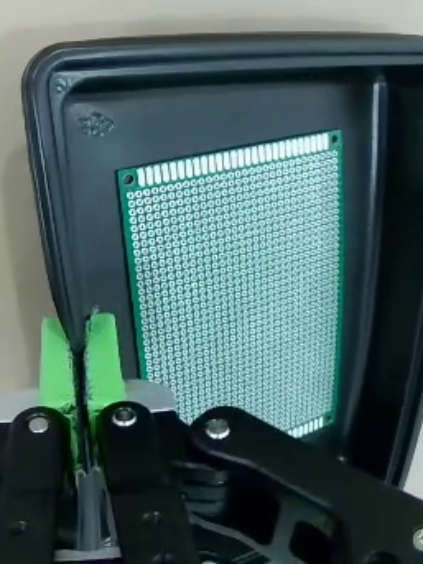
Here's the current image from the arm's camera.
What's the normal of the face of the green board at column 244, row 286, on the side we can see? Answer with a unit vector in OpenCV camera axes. (0.39, 0.35, -0.85)
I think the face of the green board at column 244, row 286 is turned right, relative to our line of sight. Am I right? yes
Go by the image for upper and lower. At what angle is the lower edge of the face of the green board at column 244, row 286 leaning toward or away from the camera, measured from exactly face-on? away by 23 degrees
